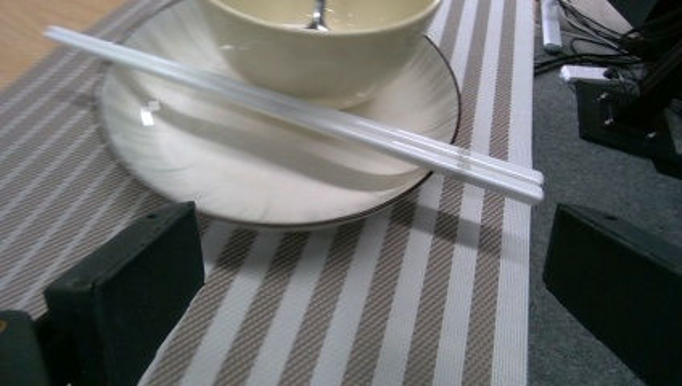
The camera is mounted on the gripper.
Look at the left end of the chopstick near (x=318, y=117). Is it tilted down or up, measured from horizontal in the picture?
Up.
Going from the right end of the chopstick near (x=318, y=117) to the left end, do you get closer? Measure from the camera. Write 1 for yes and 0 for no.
0
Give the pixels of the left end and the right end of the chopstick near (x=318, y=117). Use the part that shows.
(x=46, y=29) and (x=545, y=192)
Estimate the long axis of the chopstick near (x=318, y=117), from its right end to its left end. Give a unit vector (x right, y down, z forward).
x=-0.93, y=-0.33, z=0.13
